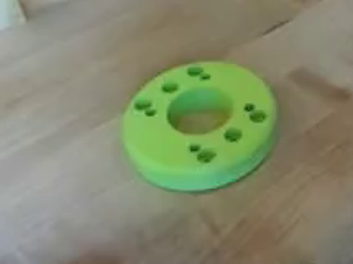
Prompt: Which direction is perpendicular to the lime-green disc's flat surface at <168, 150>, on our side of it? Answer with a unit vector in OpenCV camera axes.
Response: [-0.17, -0.63, -0.76]

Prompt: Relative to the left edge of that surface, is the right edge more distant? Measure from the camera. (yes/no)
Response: No.

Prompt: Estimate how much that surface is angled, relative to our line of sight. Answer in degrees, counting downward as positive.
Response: -38

